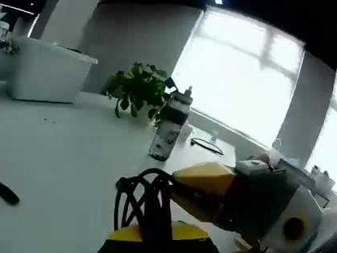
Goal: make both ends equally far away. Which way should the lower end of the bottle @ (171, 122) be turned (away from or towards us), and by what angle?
Turn it towards us by 7°
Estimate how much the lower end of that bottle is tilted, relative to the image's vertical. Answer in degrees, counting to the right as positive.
-22
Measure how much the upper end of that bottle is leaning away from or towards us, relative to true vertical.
Away by 2°
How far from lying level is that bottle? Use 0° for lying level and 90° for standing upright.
88°
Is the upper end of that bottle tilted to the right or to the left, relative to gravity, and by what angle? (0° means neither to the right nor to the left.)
Left by 1°
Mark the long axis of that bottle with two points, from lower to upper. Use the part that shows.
(156, 159) and (186, 85)
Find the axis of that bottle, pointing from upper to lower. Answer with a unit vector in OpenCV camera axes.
x=-0.37, y=0.92, z=0.14
